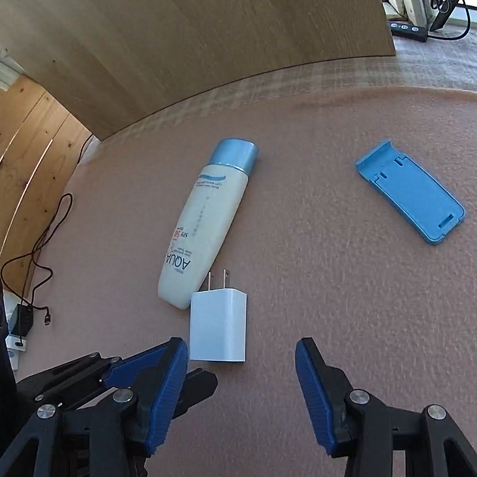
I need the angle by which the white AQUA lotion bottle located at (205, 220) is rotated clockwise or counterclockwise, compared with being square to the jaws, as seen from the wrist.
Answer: 22 degrees clockwise
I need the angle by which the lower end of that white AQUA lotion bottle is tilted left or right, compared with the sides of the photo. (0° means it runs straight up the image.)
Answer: 23 degrees left
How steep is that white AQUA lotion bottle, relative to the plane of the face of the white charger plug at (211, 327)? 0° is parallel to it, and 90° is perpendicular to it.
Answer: 4 degrees
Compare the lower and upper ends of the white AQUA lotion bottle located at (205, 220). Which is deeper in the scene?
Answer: the upper end
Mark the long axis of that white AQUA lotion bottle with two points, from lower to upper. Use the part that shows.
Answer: (171, 305) and (241, 138)
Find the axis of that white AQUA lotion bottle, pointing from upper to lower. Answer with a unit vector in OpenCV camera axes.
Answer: (-0.36, 0.92, -0.16)
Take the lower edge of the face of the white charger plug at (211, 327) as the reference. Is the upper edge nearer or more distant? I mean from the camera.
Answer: more distant
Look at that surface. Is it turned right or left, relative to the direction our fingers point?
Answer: left
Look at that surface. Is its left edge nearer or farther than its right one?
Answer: farther
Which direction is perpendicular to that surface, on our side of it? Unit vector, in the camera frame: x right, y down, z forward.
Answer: (-0.47, -0.40, -0.79)
